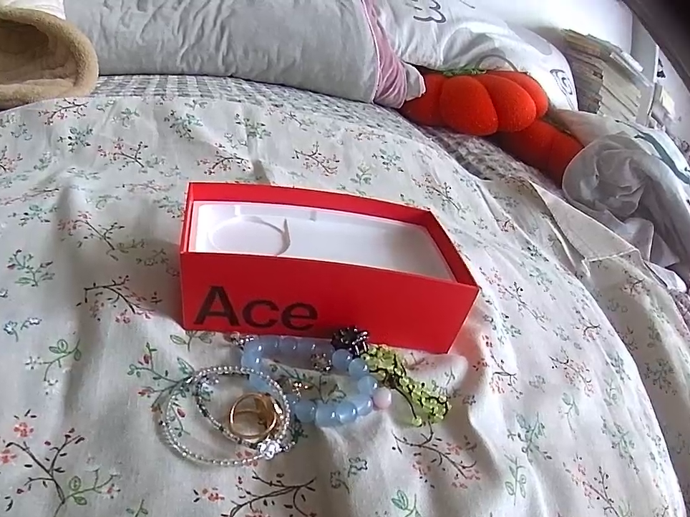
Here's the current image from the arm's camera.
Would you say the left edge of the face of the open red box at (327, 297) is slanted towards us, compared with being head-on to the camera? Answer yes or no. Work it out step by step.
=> Normal (right, down, forward): (0.18, 0.57, -0.80)
Result: Yes.
